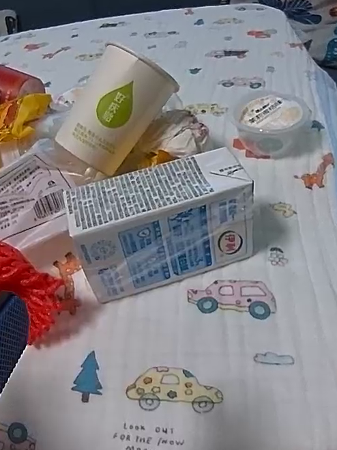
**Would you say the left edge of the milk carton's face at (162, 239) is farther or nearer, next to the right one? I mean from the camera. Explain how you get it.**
Normal (right, down, forward): x=0.29, y=0.64, z=-0.71
Result: nearer

